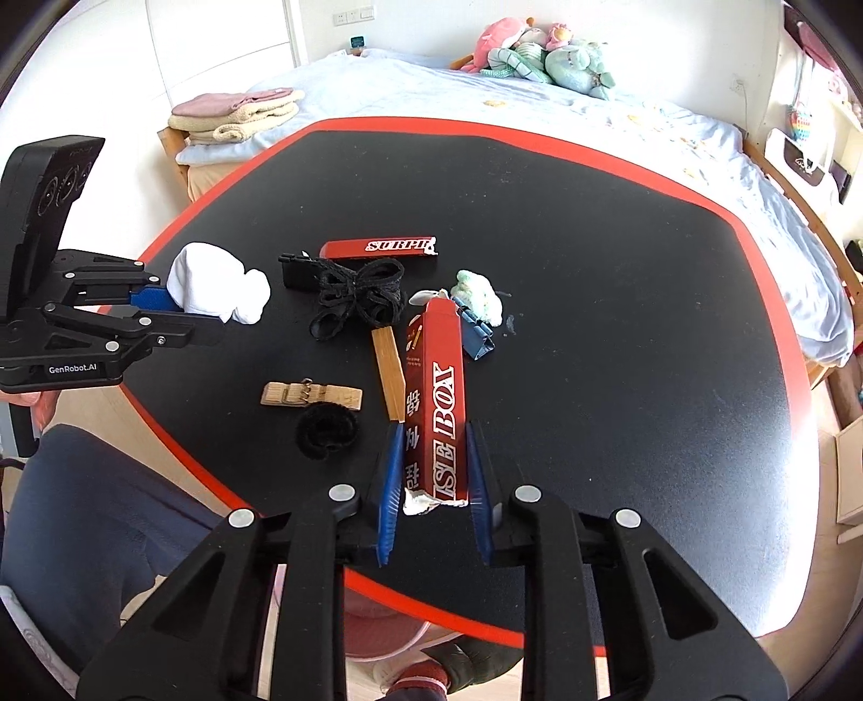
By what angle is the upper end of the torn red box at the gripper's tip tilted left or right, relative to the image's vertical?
Right by 1°

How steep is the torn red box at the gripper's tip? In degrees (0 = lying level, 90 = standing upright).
4°

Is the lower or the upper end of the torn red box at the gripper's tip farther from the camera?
The upper end

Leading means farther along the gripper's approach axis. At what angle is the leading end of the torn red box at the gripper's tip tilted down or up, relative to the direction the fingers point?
Up by 45°

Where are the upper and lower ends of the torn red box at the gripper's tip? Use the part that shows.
(436, 295) and (434, 505)

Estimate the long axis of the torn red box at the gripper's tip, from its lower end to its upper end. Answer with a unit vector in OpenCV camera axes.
x=0.01, y=-0.87, z=0.50

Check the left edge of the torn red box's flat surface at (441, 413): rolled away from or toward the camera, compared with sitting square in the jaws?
Toward the camera

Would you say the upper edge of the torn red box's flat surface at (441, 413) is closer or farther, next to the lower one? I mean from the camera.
Farther

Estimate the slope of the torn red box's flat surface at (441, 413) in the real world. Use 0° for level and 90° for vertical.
17°

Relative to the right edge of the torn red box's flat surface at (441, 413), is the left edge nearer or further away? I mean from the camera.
Nearer

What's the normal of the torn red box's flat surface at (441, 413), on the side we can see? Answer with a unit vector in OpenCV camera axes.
x=0.25, y=-0.49, z=-0.84

